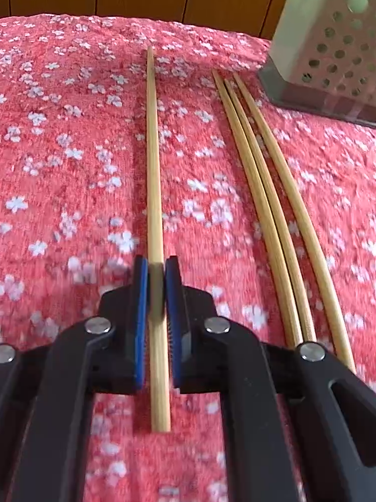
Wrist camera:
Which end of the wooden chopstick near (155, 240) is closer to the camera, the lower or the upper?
the lower end
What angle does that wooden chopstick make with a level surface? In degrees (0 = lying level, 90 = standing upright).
1 degree
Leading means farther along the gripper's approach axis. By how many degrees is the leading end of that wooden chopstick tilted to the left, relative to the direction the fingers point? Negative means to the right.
1
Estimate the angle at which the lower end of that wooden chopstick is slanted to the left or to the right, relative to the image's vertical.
2 degrees to the right
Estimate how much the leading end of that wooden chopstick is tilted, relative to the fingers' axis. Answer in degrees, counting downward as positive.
-37
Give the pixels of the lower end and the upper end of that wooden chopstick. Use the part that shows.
(160, 432) and (150, 46)
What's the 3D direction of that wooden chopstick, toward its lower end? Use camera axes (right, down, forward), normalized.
[0.08, 0.89, -0.45]
